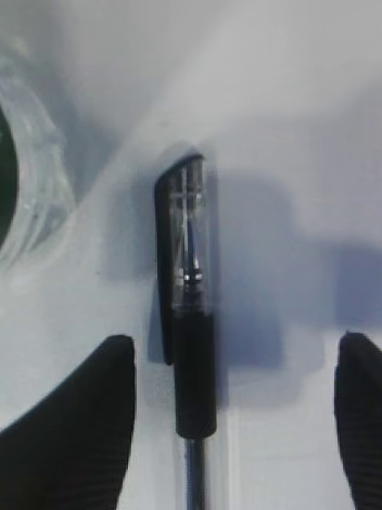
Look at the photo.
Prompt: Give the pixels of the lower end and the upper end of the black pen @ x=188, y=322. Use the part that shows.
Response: x=201, y=509 and x=176, y=155

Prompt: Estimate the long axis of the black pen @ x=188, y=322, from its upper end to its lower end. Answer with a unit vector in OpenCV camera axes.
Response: x=0.07, y=0.98, z=0.16

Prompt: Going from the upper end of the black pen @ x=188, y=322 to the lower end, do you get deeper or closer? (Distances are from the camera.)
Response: deeper

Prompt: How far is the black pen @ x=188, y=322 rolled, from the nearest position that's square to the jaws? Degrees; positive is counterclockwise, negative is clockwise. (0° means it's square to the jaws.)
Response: 4

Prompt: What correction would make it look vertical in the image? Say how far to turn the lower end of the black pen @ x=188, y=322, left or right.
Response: turn it left by 4 degrees

